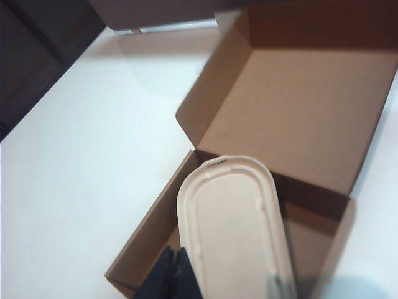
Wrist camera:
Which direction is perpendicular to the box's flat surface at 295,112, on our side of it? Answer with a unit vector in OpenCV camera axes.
(-0.45, -0.48, -0.75)
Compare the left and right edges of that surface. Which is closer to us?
right
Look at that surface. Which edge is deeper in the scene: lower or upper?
upper
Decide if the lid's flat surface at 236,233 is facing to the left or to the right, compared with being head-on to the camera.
left
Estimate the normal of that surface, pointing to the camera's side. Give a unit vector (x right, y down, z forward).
(-0.52, -0.31, -0.79)
